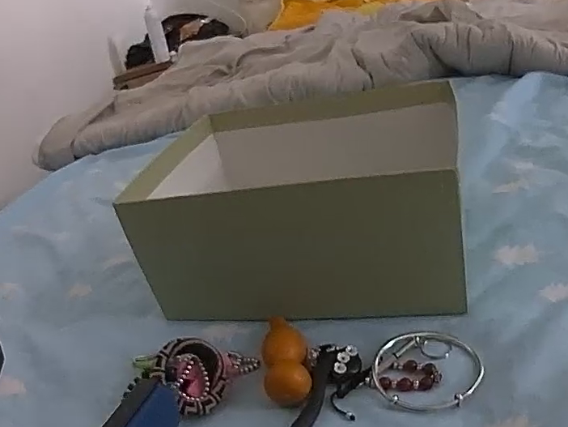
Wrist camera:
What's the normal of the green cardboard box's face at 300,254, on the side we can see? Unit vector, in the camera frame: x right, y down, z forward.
x=-0.27, y=0.51, z=-0.82
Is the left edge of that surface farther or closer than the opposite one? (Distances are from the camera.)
farther
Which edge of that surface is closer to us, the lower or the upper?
upper
